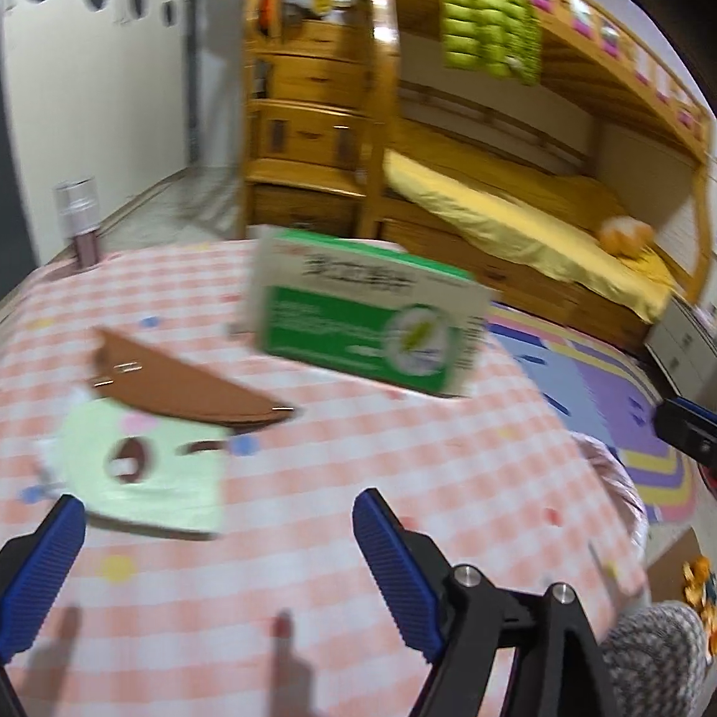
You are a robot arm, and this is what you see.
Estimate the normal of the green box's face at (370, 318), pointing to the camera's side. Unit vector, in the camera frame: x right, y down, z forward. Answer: x=0.04, y=0.25, z=-0.97
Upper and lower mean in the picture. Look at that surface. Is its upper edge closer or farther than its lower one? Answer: Closer
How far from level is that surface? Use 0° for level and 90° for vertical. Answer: 67°
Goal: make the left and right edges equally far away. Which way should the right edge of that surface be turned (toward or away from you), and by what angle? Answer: Turn it 4° toward me
